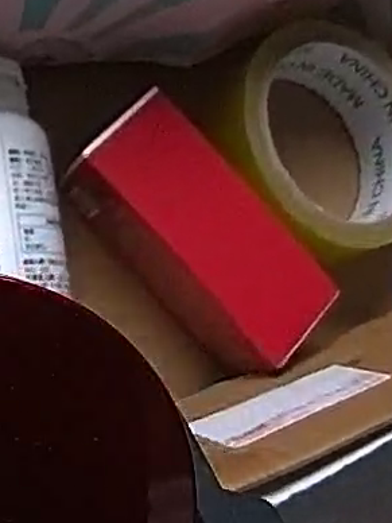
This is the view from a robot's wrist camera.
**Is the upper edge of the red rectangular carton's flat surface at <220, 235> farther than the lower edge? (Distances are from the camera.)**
Yes.

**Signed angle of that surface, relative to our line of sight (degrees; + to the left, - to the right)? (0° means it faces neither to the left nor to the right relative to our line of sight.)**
-26

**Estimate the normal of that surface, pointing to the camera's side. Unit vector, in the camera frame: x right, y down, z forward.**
x=0.40, y=-0.17, z=-0.90

